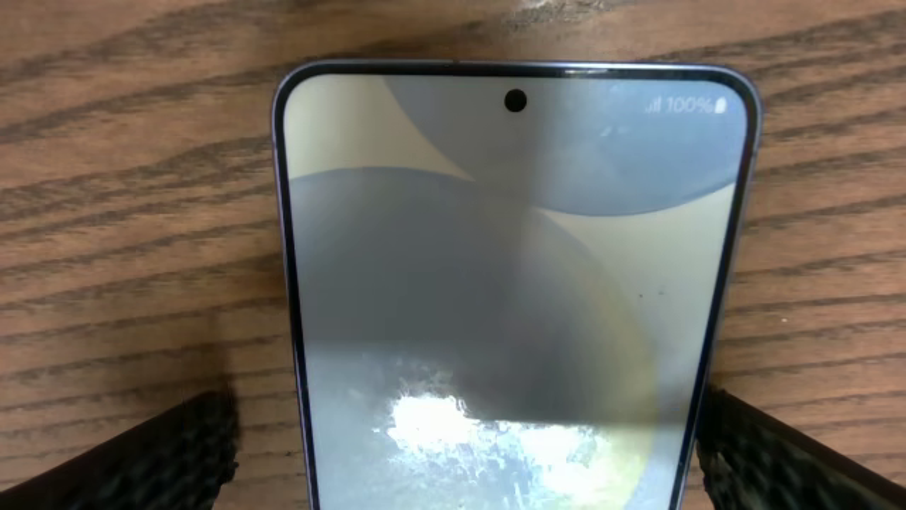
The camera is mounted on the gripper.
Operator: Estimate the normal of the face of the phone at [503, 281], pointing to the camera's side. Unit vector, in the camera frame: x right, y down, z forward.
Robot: x=0.00, y=0.28, z=-0.96
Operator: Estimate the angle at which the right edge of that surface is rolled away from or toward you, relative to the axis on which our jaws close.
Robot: 0°.
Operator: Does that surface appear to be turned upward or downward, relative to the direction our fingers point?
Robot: Upward.
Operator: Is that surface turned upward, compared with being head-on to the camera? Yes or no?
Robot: No.
